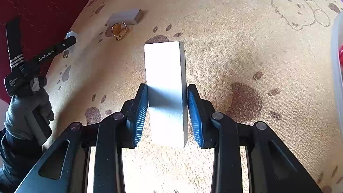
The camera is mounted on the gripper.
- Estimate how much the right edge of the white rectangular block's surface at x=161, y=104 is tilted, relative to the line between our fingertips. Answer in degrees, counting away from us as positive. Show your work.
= Normal (right, down, forward): (-0.32, 0.26, -0.91)
Line between the fingertips: (1.00, 0.00, 0.02)
Result: -20
